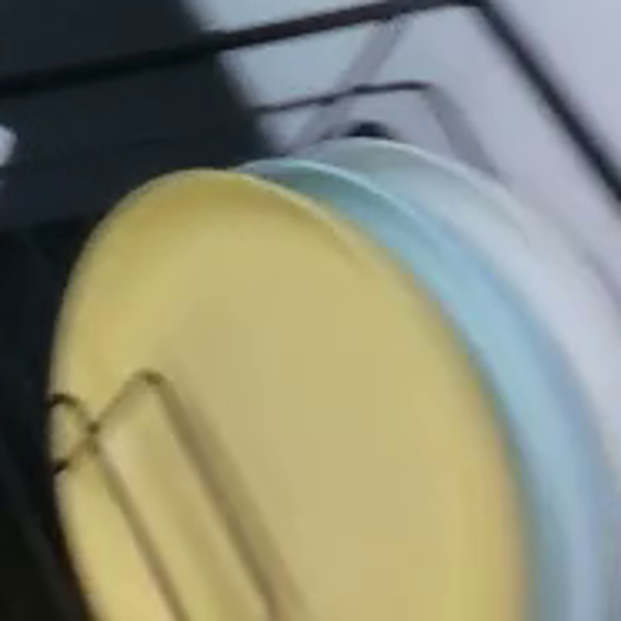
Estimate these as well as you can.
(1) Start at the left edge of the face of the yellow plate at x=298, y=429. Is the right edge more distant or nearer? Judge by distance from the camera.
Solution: nearer
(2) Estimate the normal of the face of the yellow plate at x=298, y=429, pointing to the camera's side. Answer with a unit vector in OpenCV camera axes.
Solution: x=-0.72, y=0.05, z=-0.69
